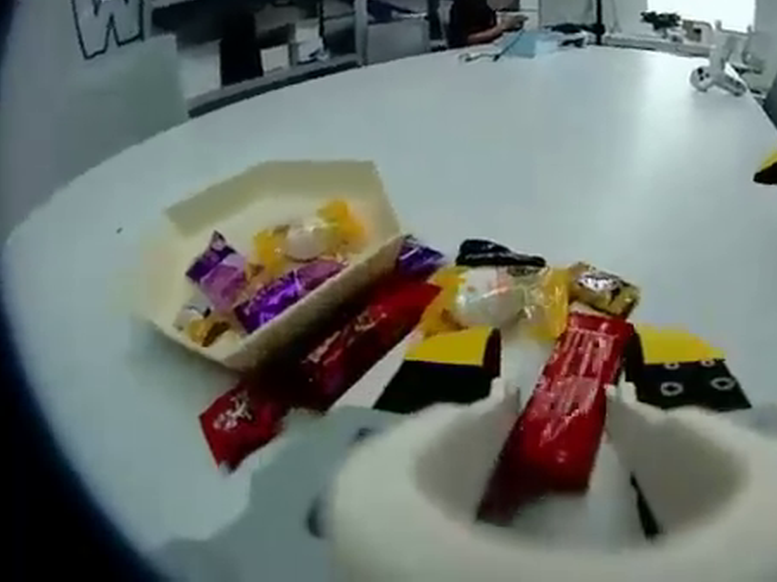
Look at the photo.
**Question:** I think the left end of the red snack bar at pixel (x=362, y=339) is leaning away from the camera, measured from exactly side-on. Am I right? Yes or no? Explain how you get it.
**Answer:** Ends: left (x=300, y=400); right (x=427, y=276)
Axis, right to left (right, down, forward): x=-0.67, y=0.60, z=-0.43
Result: no

